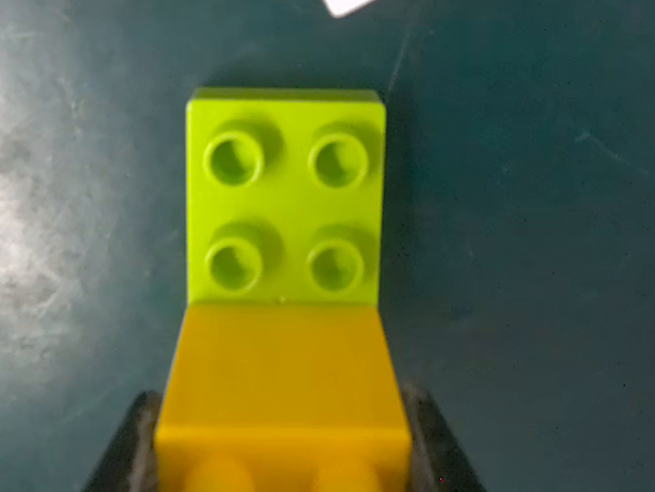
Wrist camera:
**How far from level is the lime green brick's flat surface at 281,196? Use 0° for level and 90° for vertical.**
4°

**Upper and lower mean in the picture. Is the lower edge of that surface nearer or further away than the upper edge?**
further away

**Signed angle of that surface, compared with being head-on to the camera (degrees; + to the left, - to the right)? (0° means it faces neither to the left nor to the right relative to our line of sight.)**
-3

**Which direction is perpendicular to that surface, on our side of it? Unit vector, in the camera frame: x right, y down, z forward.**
[0.12, 0.32, -0.94]

